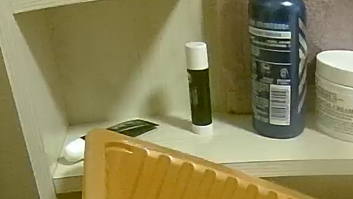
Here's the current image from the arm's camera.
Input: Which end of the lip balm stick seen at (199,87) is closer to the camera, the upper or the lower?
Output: the upper end
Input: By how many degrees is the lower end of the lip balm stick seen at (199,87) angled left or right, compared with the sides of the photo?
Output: right by 3 degrees
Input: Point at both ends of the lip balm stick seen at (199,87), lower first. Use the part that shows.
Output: (201,133) and (196,41)
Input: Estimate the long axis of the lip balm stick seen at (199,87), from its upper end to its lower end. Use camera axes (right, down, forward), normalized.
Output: [0.06, 0.95, 0.30]
